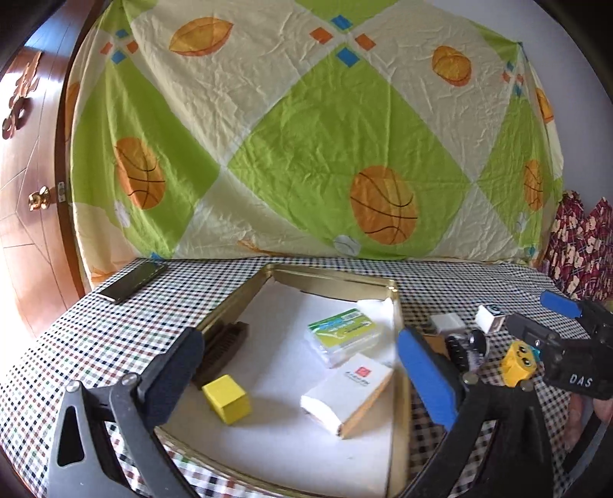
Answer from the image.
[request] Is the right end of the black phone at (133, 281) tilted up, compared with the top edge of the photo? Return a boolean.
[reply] true
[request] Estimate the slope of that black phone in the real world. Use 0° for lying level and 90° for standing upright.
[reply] 3°
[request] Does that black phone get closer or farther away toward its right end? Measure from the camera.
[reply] farther away
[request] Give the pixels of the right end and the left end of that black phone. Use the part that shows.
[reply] (165, 260) and (102, 303)
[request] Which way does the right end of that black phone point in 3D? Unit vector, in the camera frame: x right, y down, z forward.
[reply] x=0.18, y=-0.34, z=0.92
